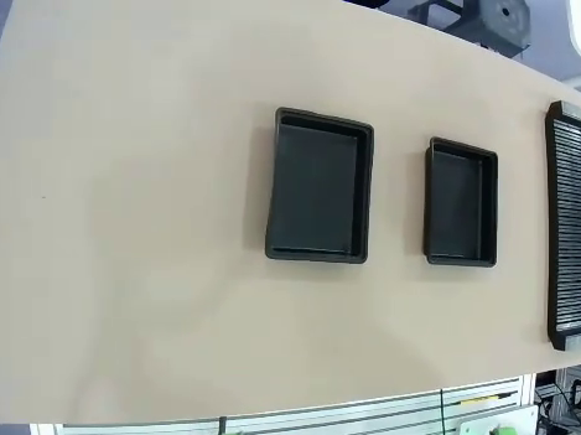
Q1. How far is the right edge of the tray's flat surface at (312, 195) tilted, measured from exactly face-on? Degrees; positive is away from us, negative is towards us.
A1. 20

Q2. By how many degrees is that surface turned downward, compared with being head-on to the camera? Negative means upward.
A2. -7

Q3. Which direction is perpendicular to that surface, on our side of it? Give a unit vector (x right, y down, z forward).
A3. x=0.30, y=-0.07, z=-0.95

